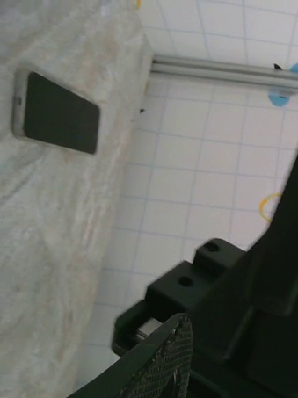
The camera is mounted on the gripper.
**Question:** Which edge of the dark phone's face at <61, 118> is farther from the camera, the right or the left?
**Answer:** The right edge

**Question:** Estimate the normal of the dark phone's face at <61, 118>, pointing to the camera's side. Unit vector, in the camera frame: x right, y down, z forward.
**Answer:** [0.93, 0.09, -0.35]

